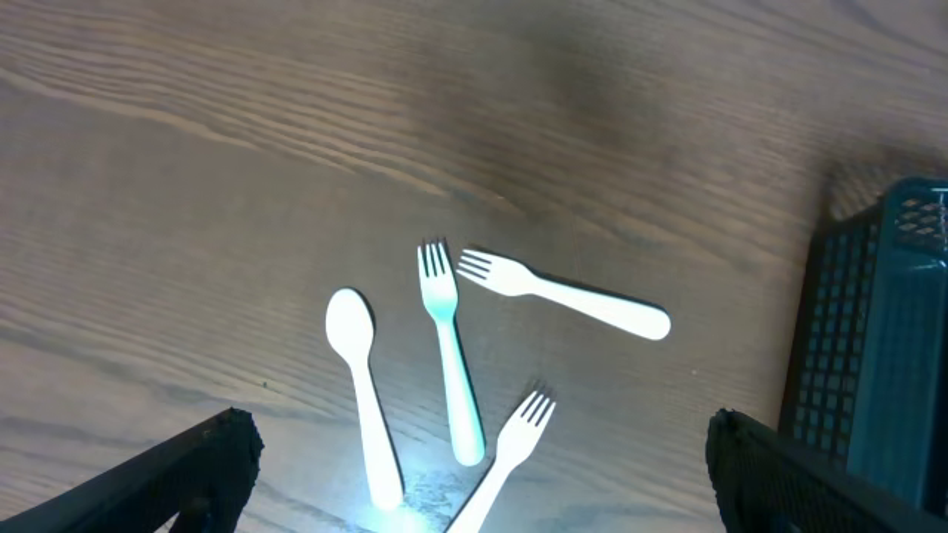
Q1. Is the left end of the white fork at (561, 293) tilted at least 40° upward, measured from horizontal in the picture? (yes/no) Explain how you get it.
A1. Ends: left (459, 261); right (670, 328)
Result: No

